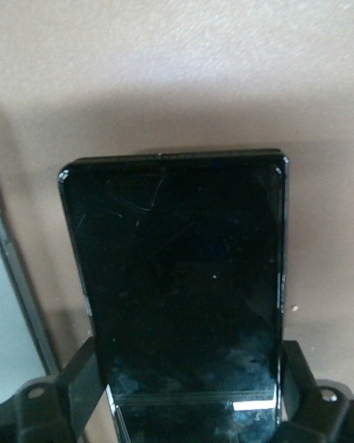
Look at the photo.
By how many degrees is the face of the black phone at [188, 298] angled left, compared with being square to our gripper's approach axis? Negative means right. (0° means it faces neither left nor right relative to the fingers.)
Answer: 1
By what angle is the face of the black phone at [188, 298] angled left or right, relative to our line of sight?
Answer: Left by 6°.
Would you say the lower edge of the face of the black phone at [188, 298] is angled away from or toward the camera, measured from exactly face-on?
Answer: Away.
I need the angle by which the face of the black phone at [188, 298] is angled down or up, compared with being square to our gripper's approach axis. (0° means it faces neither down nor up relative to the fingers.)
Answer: Down by 14°.
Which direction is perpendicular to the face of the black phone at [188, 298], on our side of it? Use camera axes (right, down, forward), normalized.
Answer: [-0.12, 0.35, -0.93]
